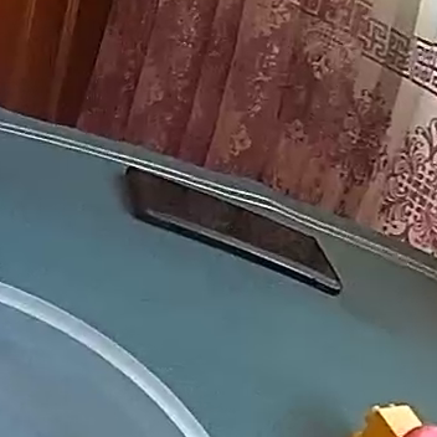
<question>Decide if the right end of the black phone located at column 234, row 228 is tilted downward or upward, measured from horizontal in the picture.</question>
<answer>down</answer>
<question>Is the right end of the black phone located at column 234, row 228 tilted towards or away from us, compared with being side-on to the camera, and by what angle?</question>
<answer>away by 21 degrees</answer>
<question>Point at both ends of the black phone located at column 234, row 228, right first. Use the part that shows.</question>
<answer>column 345, row 276 and column 121, row 185</answer>
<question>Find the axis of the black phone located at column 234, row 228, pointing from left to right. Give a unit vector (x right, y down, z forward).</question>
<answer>x=0.90, y=0.30, z=0.32</answer>
